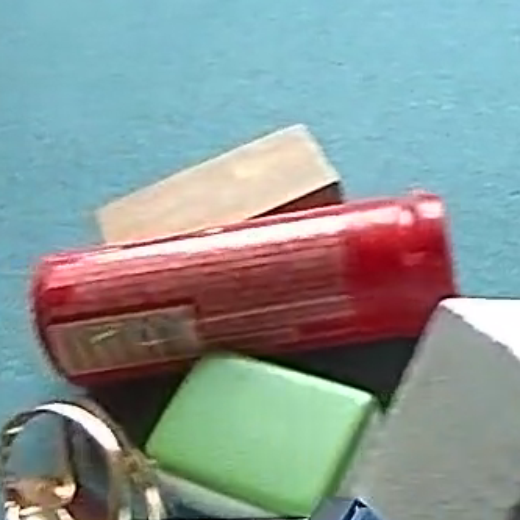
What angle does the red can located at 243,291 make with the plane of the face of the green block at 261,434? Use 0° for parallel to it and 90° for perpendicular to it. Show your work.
Ends: right 452,254; left 35,329
Axis, left to right (right, down, forward): [0.97, -0.17, -0.15]
Other normal: [-0.21, -0.66, -0.72]
Result: 1°
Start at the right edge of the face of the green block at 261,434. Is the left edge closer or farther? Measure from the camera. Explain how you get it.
Normal (right, down, forward): [-0.21, -0.66, -0.72]
Result: farther
